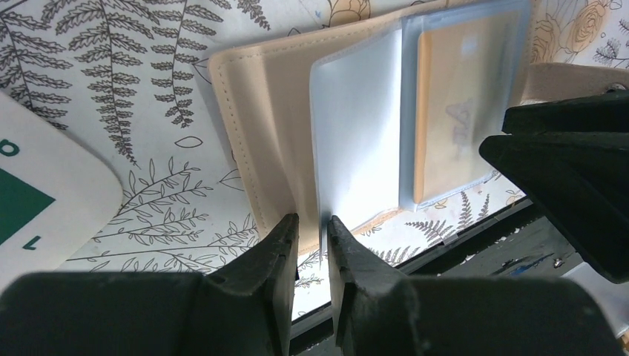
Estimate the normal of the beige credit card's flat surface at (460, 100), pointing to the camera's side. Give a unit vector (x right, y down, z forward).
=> [0.44, 0.42, -0.80]
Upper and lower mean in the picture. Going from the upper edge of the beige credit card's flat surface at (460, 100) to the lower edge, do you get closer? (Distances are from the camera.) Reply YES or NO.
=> NO
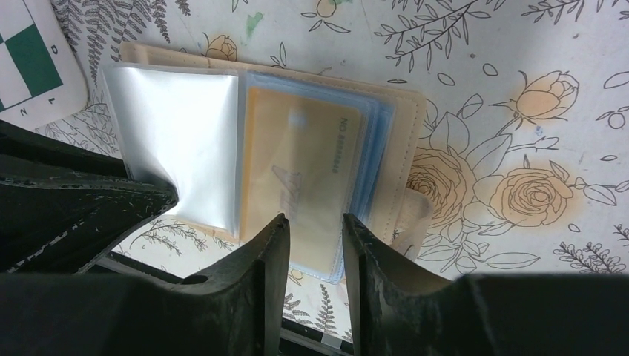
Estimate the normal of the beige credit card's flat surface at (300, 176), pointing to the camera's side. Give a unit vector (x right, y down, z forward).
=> [-0.32, 0.34, -0.88]
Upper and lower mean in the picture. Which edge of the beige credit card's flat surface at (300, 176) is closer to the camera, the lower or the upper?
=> upper
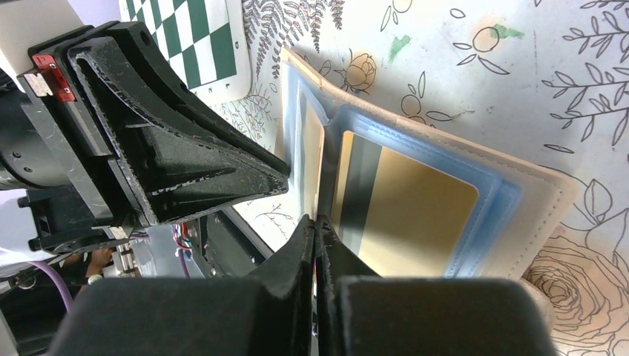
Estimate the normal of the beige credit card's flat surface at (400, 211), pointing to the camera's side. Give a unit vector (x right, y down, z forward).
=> [-0.64, 0.33, -0.69]
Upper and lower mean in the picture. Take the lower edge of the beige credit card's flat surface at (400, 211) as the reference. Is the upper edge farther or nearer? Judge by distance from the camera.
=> nearer
